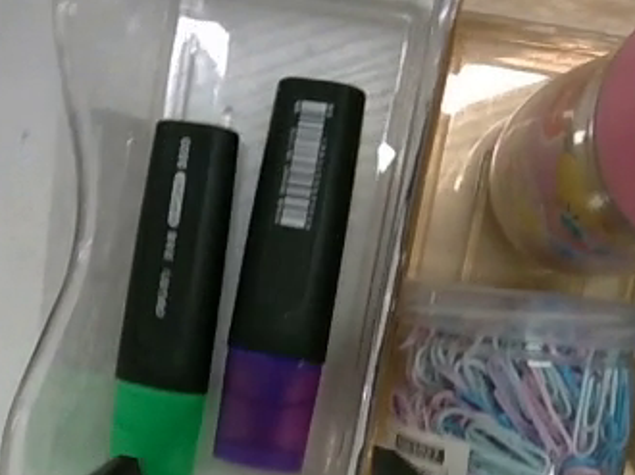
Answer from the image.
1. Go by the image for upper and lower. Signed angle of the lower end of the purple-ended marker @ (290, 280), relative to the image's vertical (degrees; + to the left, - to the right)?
10
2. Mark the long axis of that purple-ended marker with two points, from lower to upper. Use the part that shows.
(256, 468) and (325, 81)
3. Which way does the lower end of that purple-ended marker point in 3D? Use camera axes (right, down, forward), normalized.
[-0.18, 0.98, -0.05]
